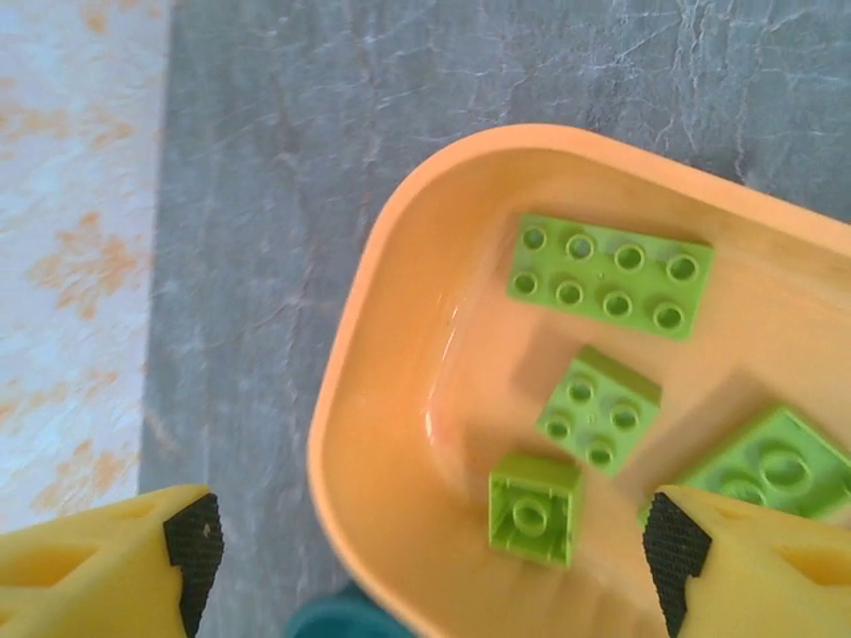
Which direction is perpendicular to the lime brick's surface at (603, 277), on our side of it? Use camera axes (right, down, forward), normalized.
x=-0.40, y=0.21, z=-0.89
